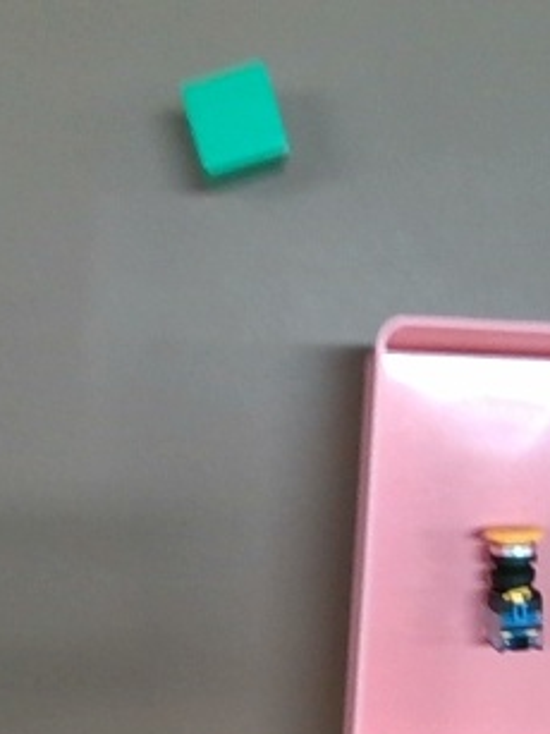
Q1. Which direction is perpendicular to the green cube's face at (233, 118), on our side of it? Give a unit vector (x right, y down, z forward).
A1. x=0.04, y=-0.02, z=-1.00

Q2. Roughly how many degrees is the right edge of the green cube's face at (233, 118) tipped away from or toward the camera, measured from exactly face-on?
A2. 0 degrees

